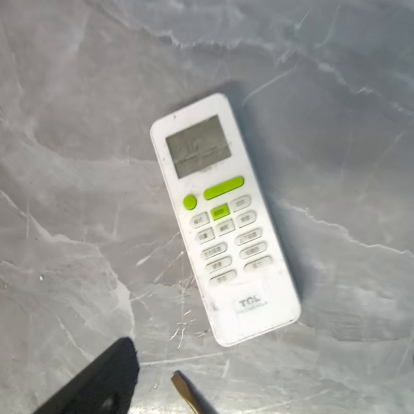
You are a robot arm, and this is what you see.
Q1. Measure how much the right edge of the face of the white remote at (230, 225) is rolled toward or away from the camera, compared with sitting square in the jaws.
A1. 8° toward

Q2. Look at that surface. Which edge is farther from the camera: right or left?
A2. Left

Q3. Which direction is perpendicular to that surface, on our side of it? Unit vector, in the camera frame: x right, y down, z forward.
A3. (-0.35, -0.01, -0.94)

